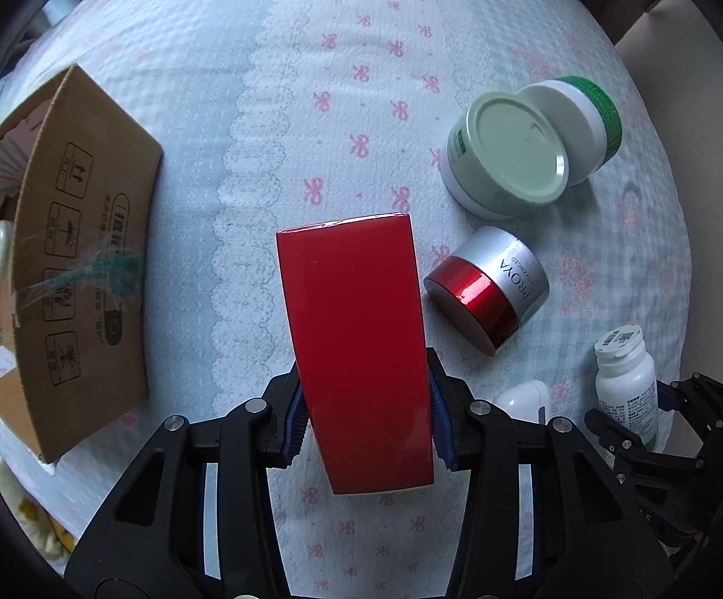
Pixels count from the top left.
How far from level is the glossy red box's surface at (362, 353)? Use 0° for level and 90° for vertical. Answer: 7°
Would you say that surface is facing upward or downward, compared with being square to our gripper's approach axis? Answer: Up
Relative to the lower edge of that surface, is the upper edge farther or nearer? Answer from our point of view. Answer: Nearer
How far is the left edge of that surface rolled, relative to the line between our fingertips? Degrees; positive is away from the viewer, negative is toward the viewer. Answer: 0
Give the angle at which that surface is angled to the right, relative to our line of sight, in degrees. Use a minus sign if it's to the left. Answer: -1
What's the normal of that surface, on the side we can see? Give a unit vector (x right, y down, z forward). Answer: x=-0.02, y=0.13, z=-0.99
